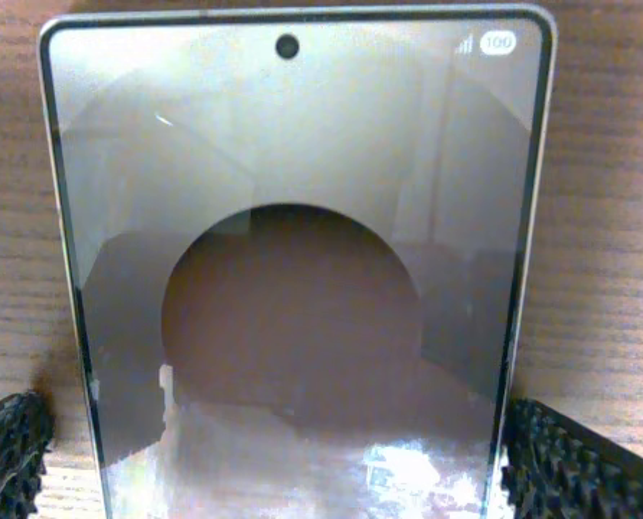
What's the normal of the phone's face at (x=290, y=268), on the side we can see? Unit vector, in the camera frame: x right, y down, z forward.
x=0.04, y=0.29, z=-0.95
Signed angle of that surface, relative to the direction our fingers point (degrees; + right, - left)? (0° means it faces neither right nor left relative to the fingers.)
-2
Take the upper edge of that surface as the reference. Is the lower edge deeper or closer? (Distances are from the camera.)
Deeper
